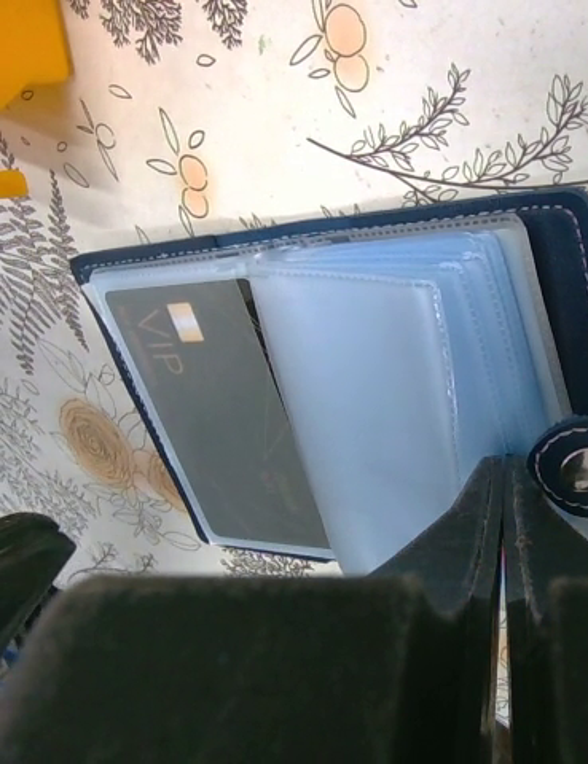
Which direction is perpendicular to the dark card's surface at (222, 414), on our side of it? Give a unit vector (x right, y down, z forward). [-0.60, 0.46, -0.66]
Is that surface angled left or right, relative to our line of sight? Left
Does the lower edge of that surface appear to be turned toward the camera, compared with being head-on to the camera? Nope
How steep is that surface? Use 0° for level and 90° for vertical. 4°
